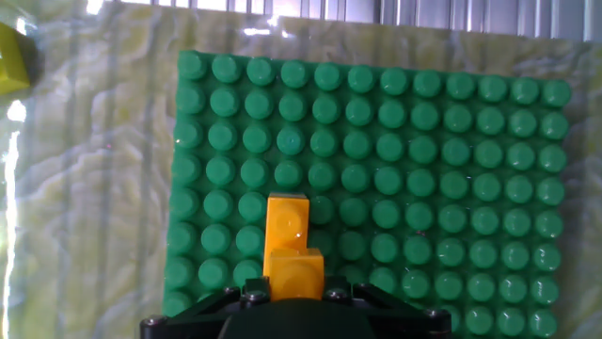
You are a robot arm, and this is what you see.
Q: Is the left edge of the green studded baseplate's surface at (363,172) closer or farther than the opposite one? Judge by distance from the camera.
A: Closer.
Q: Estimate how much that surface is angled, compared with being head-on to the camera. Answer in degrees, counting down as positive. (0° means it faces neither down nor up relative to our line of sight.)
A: -1
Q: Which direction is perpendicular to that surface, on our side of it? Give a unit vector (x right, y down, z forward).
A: x=0.07, y=-0.02, z=-1.00
